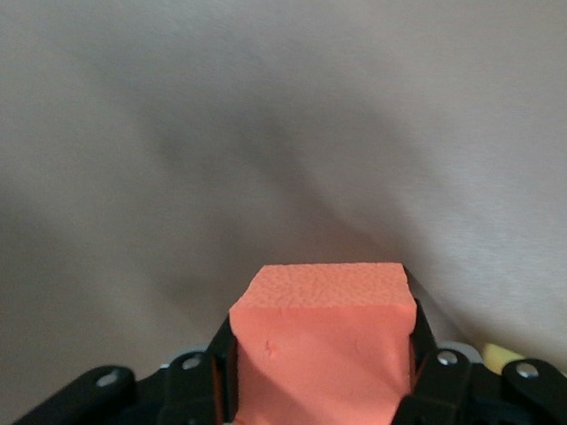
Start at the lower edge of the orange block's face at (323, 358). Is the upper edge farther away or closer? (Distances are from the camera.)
Closer
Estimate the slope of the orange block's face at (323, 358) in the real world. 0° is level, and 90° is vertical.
3 degrees
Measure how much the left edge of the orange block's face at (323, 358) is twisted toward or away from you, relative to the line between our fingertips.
0 degrees
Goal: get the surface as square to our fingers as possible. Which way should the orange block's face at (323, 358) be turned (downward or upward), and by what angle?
Turn it downward by 8 degrees
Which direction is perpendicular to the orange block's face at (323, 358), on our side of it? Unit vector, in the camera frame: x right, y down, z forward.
(-0.16, 0.09, -0.98)
